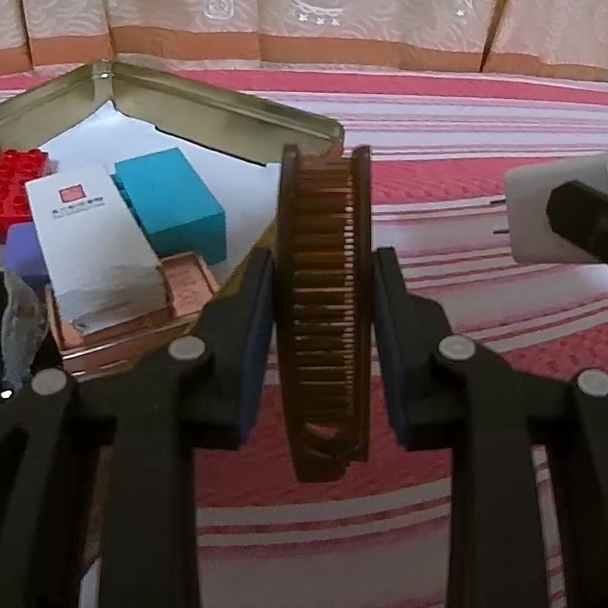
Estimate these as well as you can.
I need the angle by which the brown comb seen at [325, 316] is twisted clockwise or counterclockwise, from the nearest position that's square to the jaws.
CCW by 2 deg
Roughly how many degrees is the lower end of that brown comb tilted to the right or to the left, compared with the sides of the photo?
Right by 1 deg
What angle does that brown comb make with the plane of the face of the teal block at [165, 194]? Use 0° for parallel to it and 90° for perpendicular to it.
43 deg
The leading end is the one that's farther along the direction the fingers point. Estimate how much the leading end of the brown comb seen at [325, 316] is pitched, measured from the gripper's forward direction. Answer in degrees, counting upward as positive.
59
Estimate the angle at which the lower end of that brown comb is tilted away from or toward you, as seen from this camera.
Away by 7 deg
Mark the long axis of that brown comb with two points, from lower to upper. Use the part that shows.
[328, 482] and [321, 147]
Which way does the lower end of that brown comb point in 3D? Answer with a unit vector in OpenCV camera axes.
x=0.02, y=1.00, z=0.07
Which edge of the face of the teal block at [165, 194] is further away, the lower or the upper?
Upper
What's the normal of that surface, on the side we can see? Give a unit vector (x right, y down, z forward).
x=0.08, y=-0.63, z=-0.77
